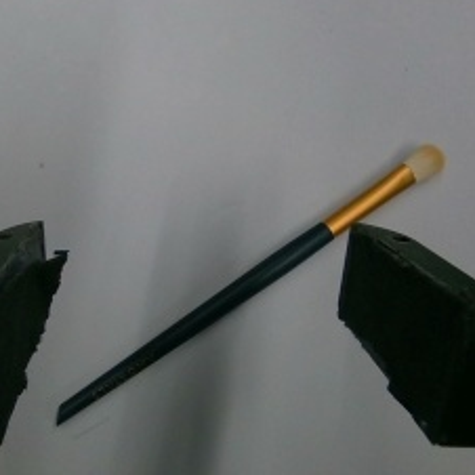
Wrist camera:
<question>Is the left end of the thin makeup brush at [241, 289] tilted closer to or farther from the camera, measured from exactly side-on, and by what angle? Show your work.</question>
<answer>Ends: left [55, 418]; right [440, 150]
Axis, right to left (right, down, forward): x=-0.81, y=0.57, z=-0.16
Result: closer to the camera by 7°</answer>
